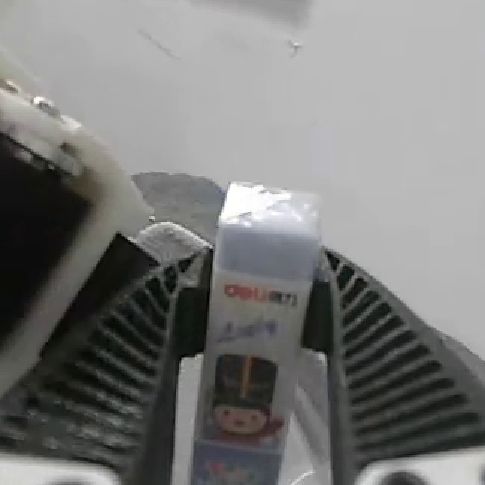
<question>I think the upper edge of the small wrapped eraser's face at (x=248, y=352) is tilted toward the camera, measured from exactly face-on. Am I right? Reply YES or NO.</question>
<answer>YES</answer>
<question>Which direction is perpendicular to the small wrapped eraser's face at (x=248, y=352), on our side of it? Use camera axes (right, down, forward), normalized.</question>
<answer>[-0.10, 0.50, -0.86]</answer>
